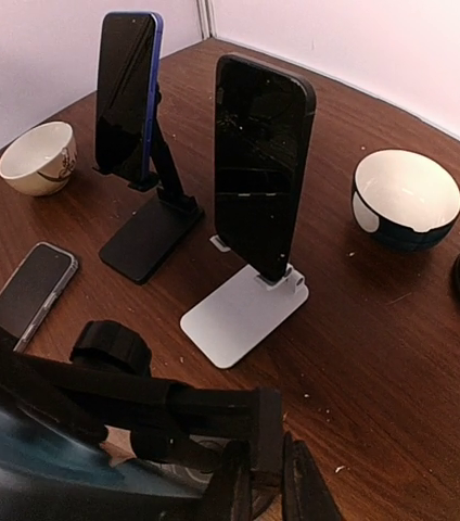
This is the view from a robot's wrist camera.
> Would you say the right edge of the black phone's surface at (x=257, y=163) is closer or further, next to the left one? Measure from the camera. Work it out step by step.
Normal (right, down, forward): [-0.74, 0.47, -0.48]
Result: Closer
